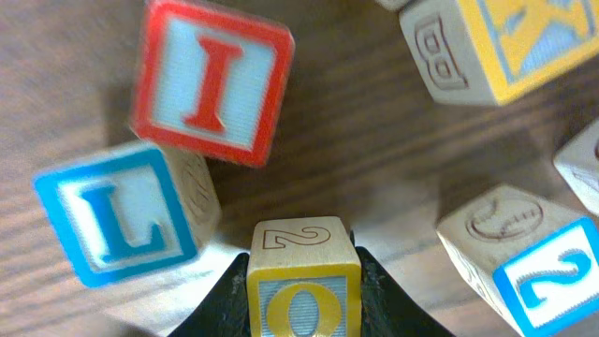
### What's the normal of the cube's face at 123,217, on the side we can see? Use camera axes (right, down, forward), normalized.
(0.08, 0.21, -0.97)

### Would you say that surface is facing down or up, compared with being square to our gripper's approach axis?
up

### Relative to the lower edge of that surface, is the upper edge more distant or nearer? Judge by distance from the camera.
nearer

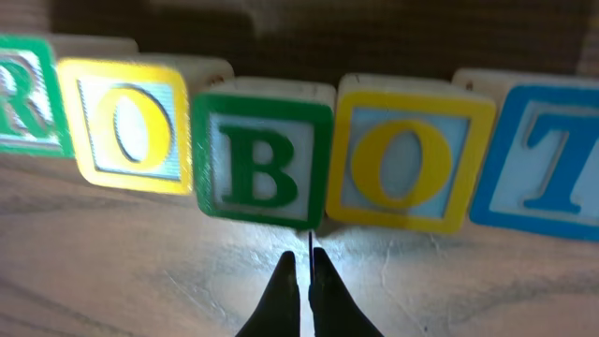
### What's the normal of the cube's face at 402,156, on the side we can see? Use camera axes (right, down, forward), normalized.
(-0.09, 0.38, -0.92)

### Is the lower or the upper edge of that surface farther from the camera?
the lower edge

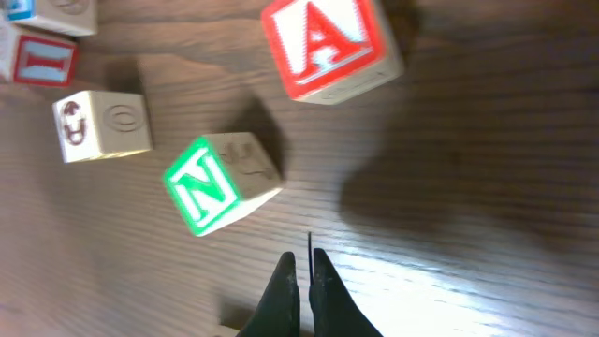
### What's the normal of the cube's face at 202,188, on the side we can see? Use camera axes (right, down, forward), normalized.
(-0.44, 0.13, -0.89)

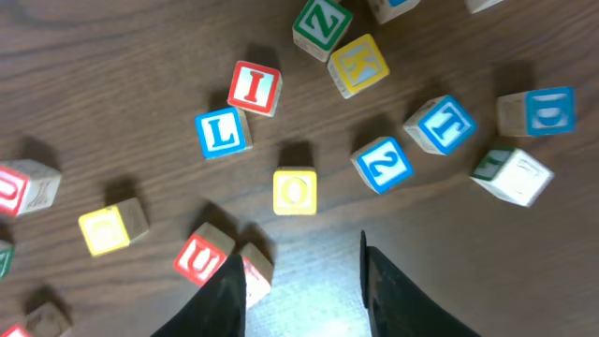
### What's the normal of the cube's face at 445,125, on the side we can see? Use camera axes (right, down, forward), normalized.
(-0.04, 0.09, -1.00)

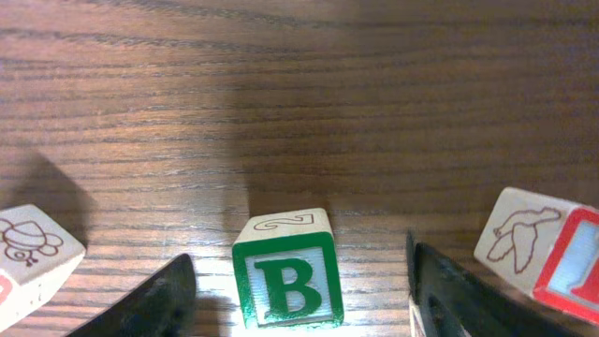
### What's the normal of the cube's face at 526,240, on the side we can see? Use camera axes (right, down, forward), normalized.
(-0.93, -0.35, -0.04)

